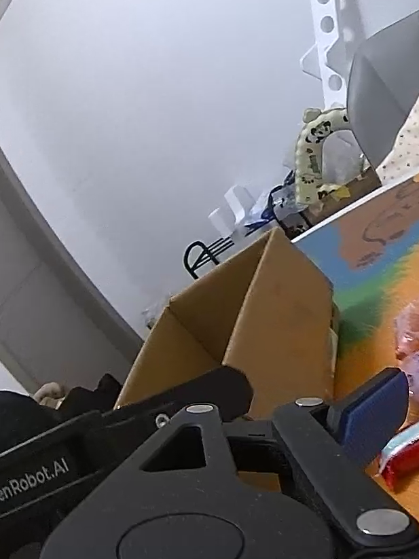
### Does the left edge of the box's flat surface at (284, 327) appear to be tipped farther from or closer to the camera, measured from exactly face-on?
closer to the camera

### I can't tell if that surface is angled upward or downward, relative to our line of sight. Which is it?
upward

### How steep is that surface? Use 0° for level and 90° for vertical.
85°

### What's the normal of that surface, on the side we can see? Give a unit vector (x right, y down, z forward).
(0.64, -0.54, -0.55)

